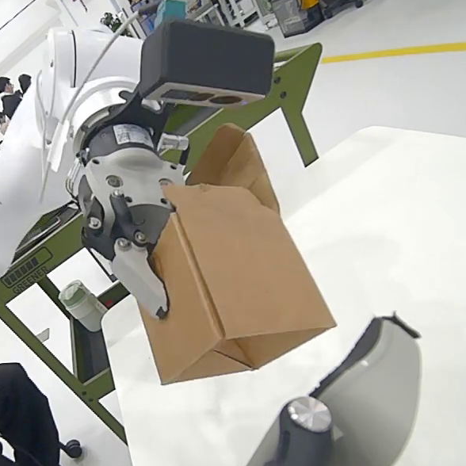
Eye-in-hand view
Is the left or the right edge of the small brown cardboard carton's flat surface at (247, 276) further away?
the right edge
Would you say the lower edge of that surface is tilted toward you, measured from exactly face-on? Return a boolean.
true
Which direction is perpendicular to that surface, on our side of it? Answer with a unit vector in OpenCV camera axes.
(0.45, -0.61, -0.65)
